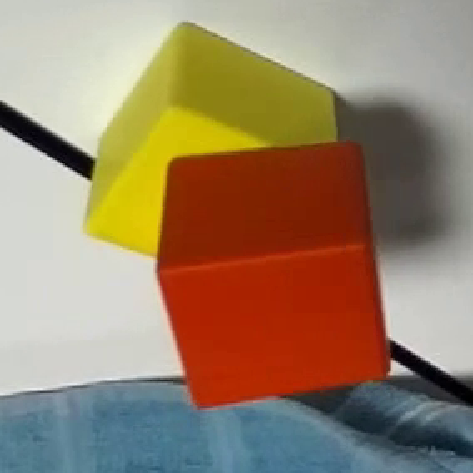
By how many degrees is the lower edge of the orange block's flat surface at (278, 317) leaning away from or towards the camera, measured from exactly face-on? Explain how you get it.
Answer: Normal (right, down, forward): [-0.09, 0.56, -0.82]
Result: Away from the camera by 38 degrees
